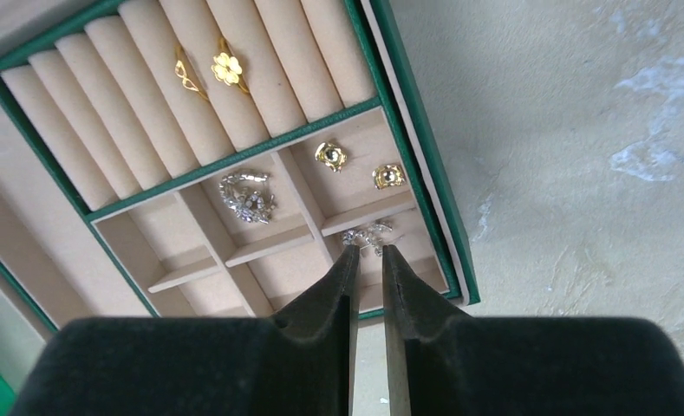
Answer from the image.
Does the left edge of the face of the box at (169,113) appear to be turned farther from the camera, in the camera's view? Yes.
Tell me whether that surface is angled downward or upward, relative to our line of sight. Downward.
